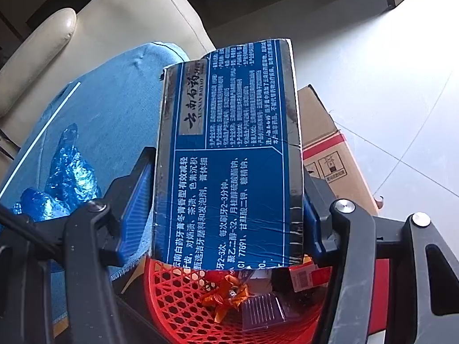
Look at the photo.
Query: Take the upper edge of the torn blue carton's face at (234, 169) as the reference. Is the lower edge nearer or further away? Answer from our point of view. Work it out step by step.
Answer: Normal (right, down, forward): [-0.17, -0.18, -0.97]
Result: Nearer.
